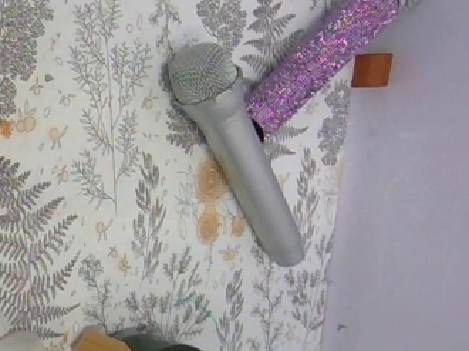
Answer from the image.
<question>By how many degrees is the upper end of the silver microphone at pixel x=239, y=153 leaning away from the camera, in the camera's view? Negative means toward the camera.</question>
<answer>-39</answer>
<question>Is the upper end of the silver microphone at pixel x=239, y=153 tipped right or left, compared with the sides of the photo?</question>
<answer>Left</answer>
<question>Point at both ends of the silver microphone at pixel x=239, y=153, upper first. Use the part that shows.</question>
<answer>x=189, y=44 and x=290, y=265</answer>
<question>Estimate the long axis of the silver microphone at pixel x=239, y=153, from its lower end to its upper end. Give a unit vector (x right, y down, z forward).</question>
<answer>x=-0.31, y=-0.71, z=-0.63</answer>
